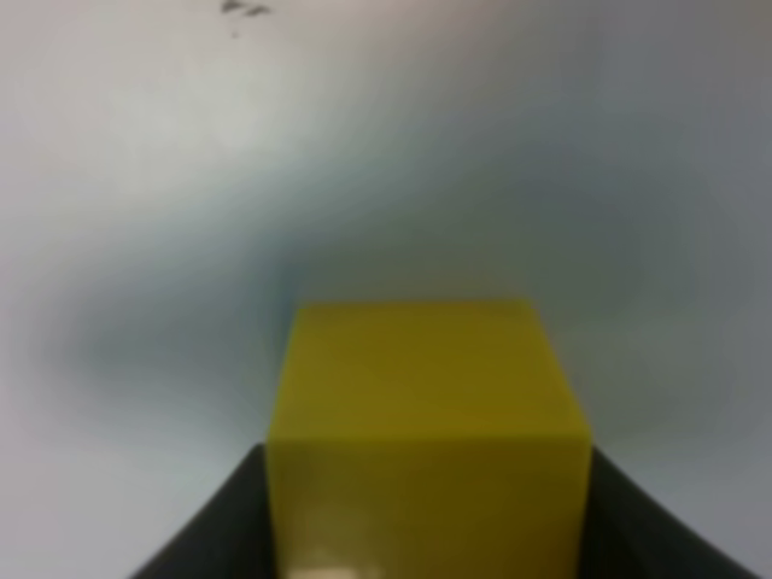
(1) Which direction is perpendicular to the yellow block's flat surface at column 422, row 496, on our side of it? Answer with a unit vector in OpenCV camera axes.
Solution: x=0.04, y=0.29, z=-0.96
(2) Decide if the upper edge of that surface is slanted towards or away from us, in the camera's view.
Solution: Towards us.
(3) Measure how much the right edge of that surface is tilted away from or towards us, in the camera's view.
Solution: Away from us by 6 degrees.
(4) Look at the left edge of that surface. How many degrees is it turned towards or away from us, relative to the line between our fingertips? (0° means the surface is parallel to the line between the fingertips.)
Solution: Towards us by 2 degrees.
